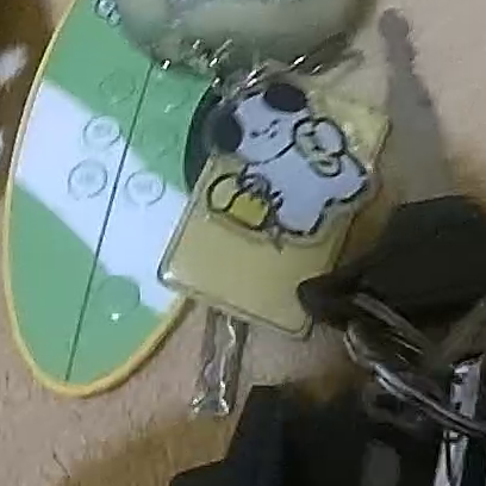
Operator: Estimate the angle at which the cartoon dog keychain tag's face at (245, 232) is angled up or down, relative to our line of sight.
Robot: 6 deg up.
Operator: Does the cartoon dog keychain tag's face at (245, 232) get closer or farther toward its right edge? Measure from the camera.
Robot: Closer.
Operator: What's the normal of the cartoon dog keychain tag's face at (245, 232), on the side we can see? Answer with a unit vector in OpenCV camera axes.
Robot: [-0.21, -0.08, -0.97]
